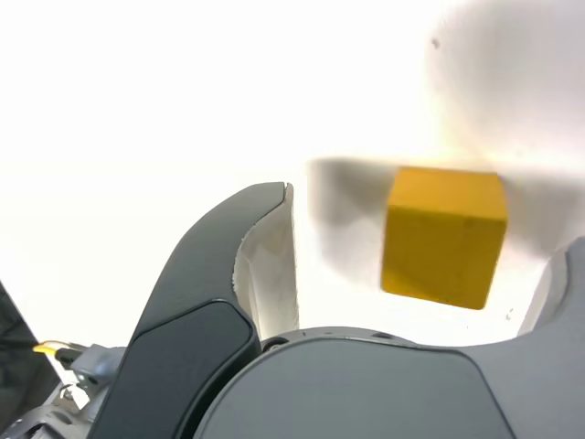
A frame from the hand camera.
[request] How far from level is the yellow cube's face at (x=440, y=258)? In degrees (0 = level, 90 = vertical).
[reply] 2°
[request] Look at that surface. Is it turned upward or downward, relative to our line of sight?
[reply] down
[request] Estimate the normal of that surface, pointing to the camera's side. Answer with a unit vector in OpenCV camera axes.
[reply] (-0.36, 0.45, -0.82)
